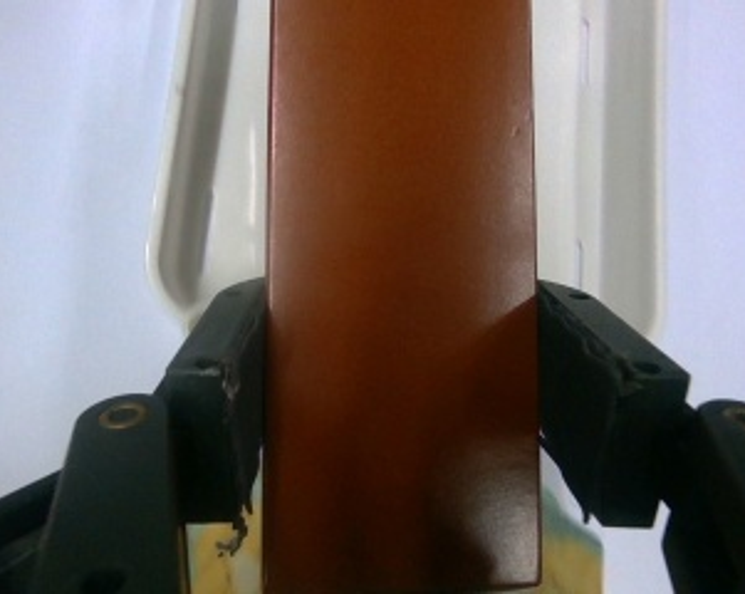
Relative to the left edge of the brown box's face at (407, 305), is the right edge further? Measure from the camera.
Yes.
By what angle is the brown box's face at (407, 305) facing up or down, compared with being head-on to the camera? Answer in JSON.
{"direction": "up", "degrees": 3}
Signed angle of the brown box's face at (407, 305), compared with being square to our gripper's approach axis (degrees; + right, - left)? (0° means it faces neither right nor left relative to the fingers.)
2
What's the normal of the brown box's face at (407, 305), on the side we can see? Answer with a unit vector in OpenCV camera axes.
(0.08, -0.06, -0.99)
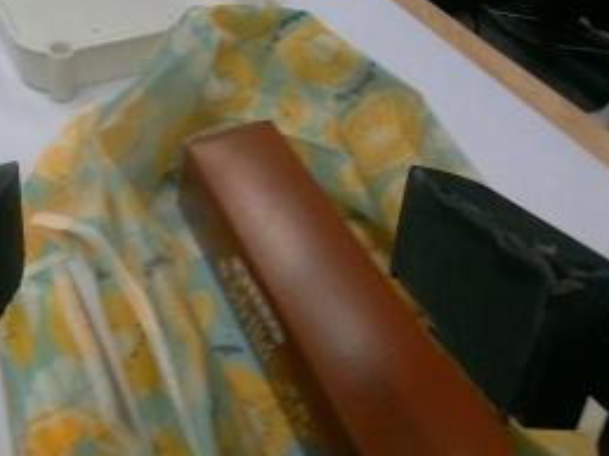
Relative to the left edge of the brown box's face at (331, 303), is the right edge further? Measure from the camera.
Yes.
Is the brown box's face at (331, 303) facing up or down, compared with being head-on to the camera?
Up.
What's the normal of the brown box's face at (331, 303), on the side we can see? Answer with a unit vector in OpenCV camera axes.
(0.25, -0.51, -0.82)
